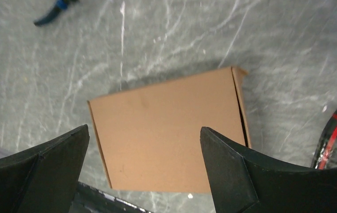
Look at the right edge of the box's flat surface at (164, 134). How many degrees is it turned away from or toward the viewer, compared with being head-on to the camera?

Toward the viewer by 22°

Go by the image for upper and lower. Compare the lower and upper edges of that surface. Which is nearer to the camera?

The upper edge

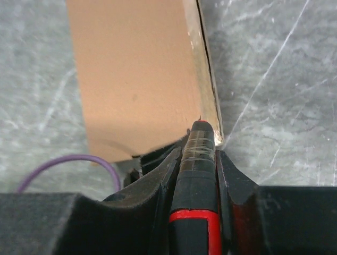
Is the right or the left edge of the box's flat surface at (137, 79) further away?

The left edge

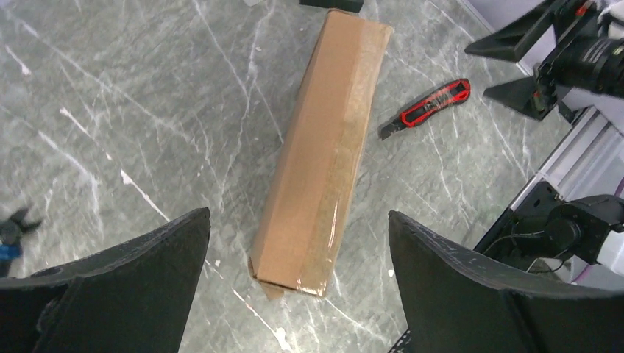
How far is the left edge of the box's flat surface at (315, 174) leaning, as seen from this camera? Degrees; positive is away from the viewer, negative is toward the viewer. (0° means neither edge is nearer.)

-9

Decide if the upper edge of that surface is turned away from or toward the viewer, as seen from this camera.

Away from the viewer

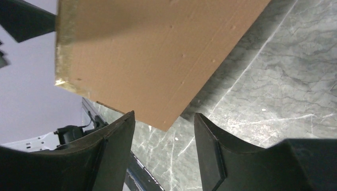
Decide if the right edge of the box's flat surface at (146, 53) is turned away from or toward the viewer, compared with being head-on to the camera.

Toward the viewer

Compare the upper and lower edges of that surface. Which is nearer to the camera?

The upper edge

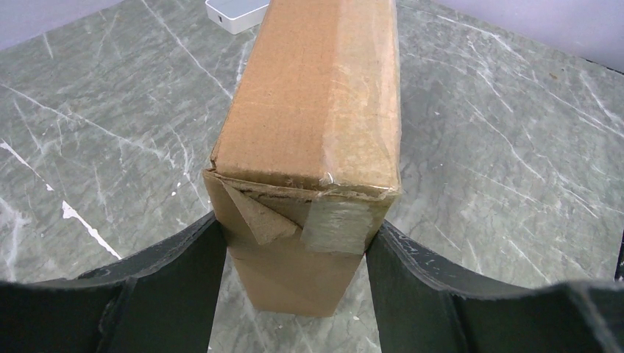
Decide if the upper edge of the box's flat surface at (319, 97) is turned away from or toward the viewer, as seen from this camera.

Away from the viewer

